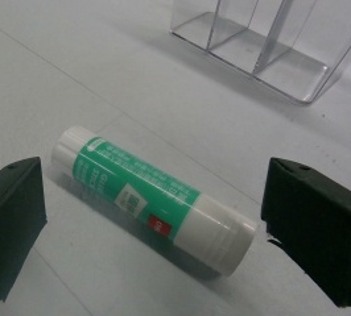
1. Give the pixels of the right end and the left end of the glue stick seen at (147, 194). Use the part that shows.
(245, 253) and (57, 140)
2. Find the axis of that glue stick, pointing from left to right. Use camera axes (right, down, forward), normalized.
[0.87, 0.47, -0.16]
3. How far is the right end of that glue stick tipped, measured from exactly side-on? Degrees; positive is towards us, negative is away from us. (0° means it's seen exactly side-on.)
12
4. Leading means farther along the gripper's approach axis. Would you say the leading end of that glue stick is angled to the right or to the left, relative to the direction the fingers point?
left
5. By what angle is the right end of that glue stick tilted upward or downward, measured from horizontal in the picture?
down by 31 deg
